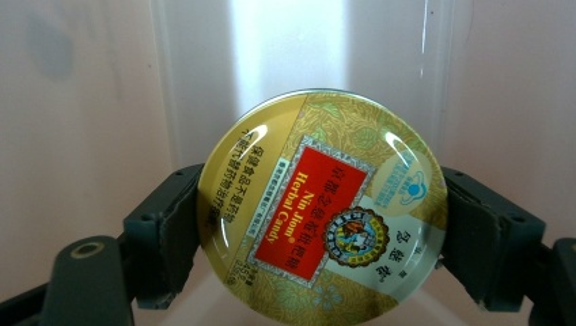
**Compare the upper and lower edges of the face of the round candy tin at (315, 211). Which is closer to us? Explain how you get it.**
Normal (right, down, forward): [-0.06, 0.20, -0.98]
Result: The upper edge

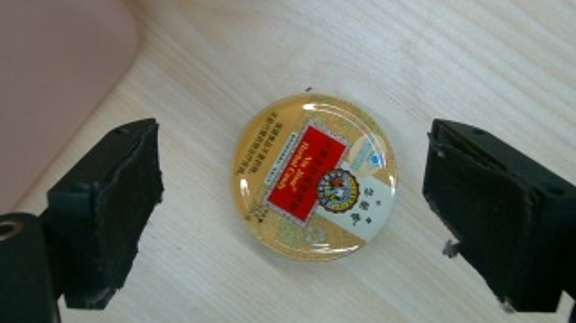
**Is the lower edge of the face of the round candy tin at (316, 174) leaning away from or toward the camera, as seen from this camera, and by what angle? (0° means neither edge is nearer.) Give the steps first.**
Normal (right, down, forward): [0.04, 0.03, -1.00]
Result: 4° away from the camera

